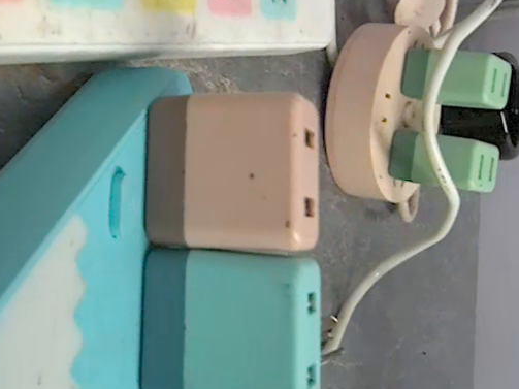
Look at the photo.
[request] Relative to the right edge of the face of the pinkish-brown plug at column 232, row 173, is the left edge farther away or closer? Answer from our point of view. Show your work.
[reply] Normal (right, down, forward): (-0.14, -0.04, -0.99)
Result: Farther away.
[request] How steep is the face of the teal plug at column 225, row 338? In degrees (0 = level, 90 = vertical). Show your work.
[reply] Normal (right, down, forward): (-0.10, -0.03, -0.99)
Up: (0.89, 0.01, -0.45)
Result: 69 degrees.
